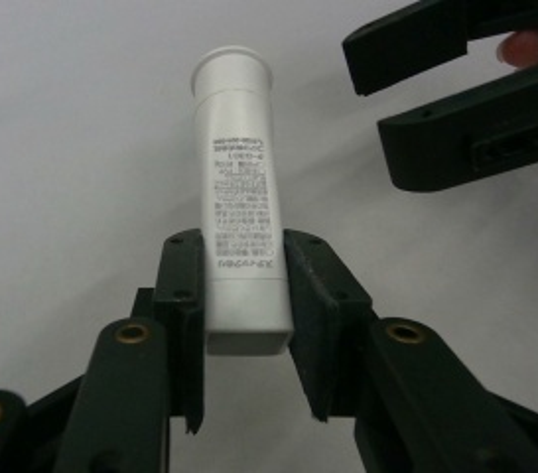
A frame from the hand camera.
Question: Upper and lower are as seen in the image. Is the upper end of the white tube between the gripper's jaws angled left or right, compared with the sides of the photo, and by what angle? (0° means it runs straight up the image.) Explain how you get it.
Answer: Ends: upper (226, 47); lower (252, 354)
Result: 5 degrees left.

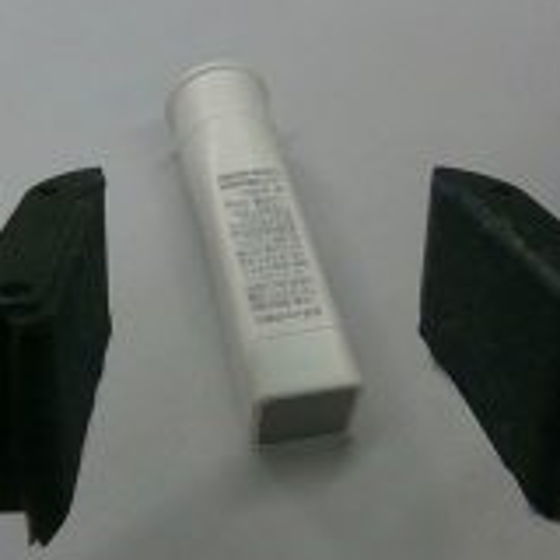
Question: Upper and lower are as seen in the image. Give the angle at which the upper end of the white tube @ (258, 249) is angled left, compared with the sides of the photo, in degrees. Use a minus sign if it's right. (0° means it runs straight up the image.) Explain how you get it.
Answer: Ends: upper (202, 66); lower (317, 441)
Result: 17

